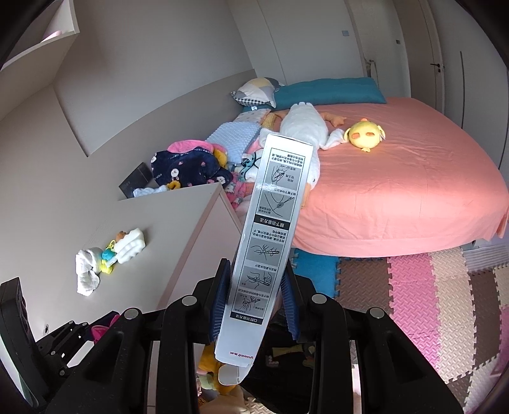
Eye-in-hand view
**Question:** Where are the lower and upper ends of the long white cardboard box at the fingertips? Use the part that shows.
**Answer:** (224,384) and (291,137)

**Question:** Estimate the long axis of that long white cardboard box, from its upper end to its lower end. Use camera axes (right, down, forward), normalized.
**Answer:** [-0.24, 0.97, 0.03]

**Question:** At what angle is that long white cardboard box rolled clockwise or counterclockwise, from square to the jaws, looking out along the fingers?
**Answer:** 14 degrees CW

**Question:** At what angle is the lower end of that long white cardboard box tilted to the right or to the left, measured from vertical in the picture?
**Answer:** 15 degrees left

